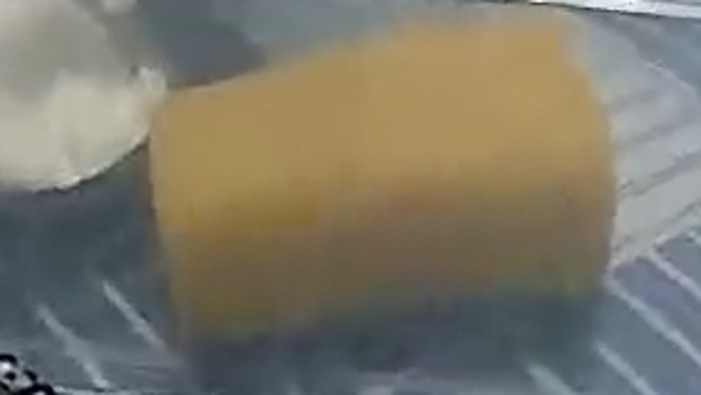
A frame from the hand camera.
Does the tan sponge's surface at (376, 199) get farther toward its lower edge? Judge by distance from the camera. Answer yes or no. yes
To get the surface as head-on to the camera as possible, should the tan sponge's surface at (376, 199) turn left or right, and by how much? turn it 9 deg right
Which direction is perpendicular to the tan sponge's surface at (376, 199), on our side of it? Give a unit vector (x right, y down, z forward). x=-0.13, y=0.62, z=-0.77
